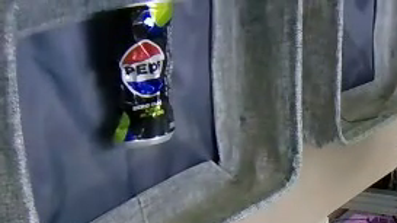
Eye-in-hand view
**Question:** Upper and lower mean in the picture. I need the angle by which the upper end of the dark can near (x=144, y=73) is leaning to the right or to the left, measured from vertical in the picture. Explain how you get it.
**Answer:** Ends: upper (x=147, y=2); lower (x=147, y=145)
Result: 0°

